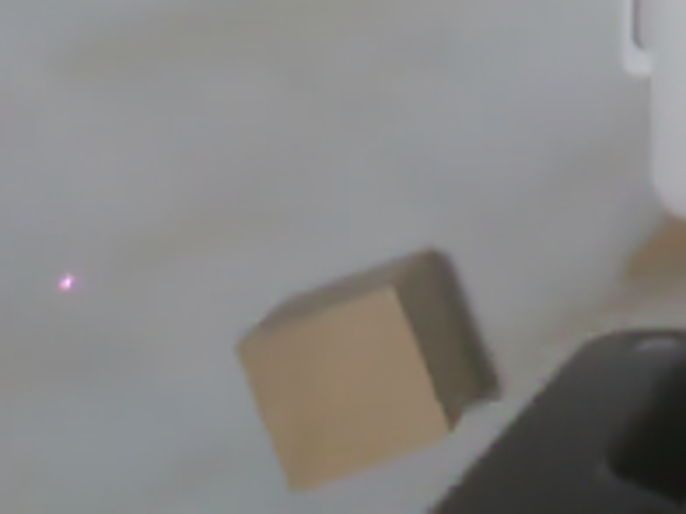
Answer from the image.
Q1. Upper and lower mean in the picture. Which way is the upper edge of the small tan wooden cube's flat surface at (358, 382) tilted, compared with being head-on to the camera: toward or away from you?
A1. Toward me

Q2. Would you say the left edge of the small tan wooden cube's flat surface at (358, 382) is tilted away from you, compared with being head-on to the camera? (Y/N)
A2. Y

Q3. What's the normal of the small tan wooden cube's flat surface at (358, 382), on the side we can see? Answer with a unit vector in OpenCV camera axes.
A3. x=-0.28, y=0.24, z=-0.93

